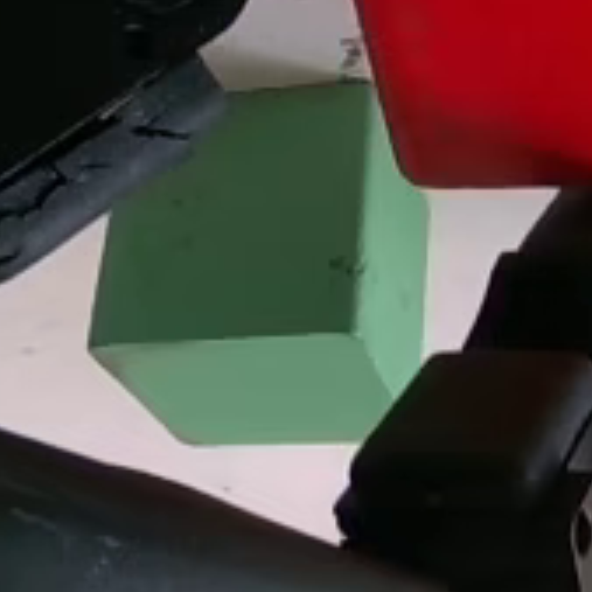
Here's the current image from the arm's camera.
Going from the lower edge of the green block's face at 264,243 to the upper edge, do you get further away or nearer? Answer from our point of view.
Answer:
Further away
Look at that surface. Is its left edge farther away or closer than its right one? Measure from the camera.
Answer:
Farther away
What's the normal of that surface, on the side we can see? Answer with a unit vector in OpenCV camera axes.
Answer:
(-0.26, -0.48, -0.84)
